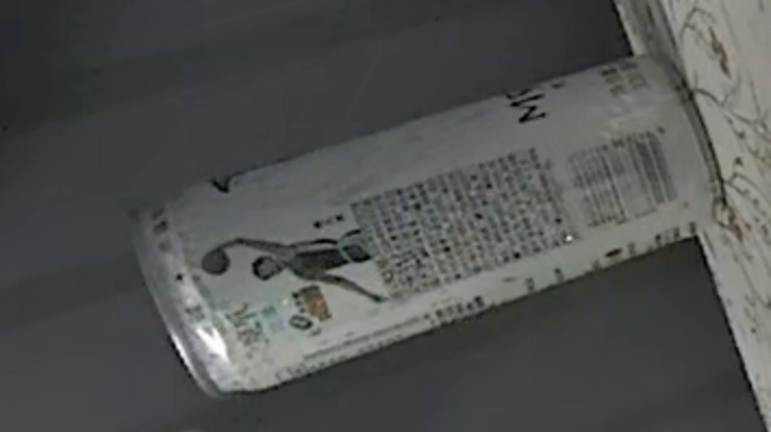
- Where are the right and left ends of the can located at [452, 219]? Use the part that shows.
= [699, 135] and [163, 318]
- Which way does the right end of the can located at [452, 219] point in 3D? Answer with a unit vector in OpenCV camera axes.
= x=0.93, y=-0.36, z=0.00
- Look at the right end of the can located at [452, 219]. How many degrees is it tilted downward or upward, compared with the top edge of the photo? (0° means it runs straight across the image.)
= up by 19 degrees
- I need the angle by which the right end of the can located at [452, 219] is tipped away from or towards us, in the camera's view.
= away by 2 degrees
